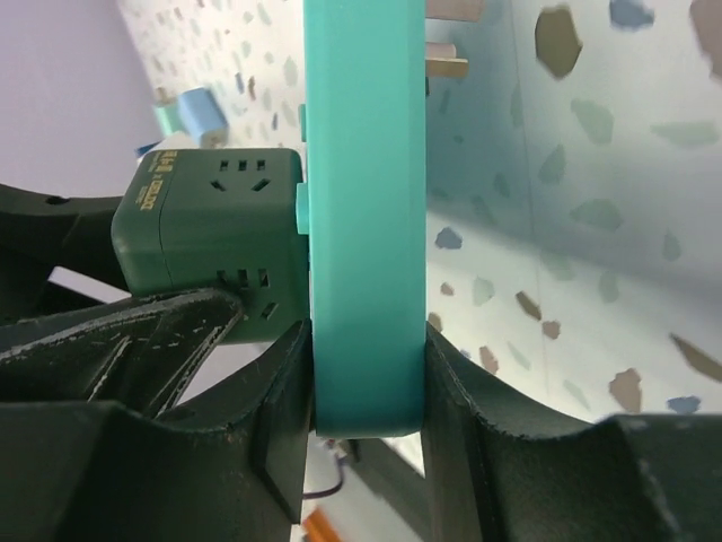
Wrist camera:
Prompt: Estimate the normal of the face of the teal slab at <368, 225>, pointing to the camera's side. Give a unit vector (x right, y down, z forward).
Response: [-0.01, 0.12, -0.99]

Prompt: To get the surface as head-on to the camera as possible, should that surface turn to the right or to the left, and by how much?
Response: 0 degrees

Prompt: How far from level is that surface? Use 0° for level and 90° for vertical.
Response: 61 degrees

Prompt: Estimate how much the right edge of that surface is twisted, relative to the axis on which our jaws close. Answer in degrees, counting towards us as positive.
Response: -1

